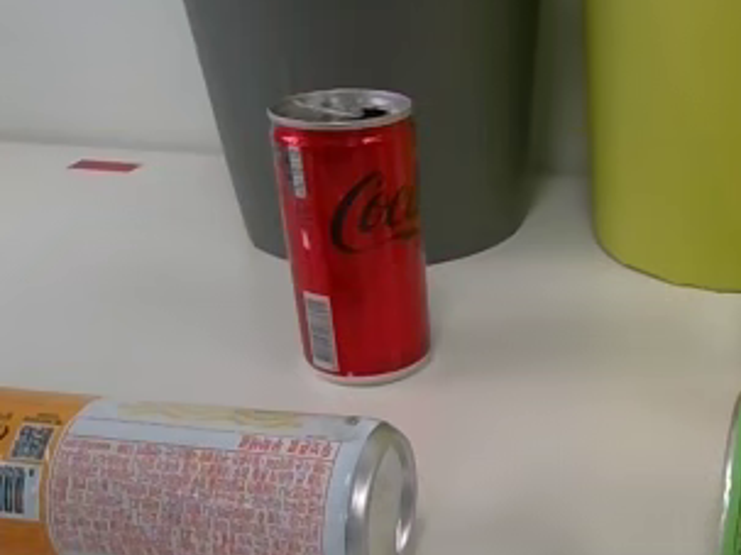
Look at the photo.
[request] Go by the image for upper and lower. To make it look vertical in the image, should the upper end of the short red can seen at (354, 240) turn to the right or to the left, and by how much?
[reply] turn it 8° right
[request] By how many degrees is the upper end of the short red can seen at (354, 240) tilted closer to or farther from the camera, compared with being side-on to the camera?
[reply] 21° closer
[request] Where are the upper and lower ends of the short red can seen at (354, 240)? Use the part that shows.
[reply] (334, 89) and (373, 383)
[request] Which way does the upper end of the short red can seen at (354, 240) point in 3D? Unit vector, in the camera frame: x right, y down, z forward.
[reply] x=-0.10, y=-0.92, z=-0.39
